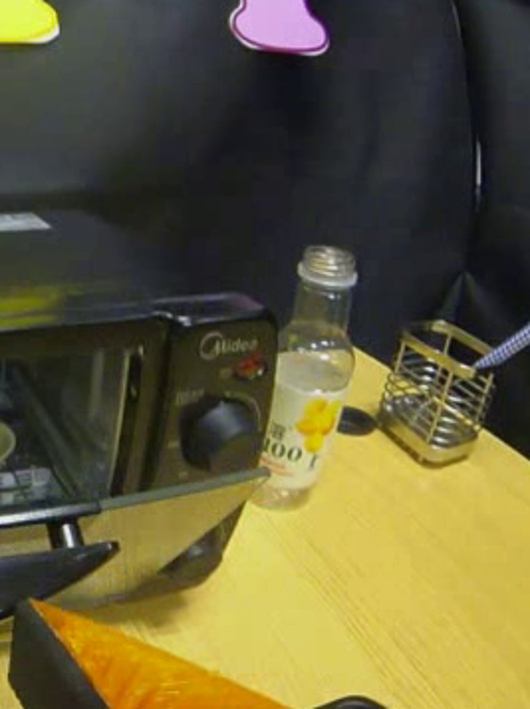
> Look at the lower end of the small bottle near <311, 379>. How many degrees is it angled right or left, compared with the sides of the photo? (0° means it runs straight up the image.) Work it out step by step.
Ends: lower <277, 510>; upper <328, 246>
Result: 11 deg left
